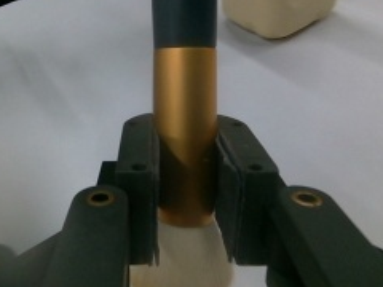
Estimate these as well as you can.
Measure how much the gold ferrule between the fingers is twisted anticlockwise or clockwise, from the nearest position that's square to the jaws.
Anticlockwise by 3 deg
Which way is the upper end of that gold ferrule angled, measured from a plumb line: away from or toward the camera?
Away from the camera
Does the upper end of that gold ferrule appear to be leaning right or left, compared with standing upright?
Right
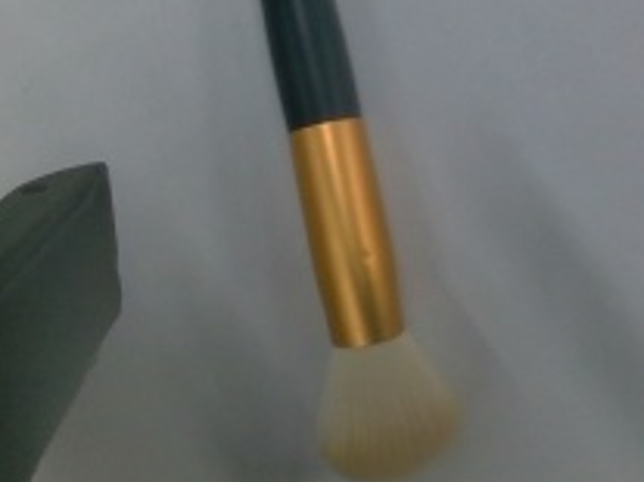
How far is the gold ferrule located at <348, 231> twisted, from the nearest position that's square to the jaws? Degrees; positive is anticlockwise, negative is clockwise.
12
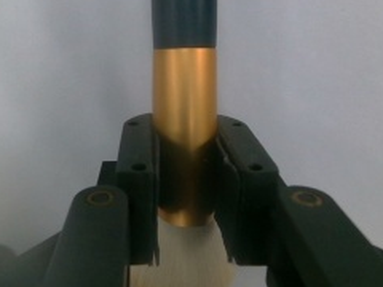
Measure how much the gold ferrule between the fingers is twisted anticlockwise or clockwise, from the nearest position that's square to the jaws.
Anticlockwise by 3 deg
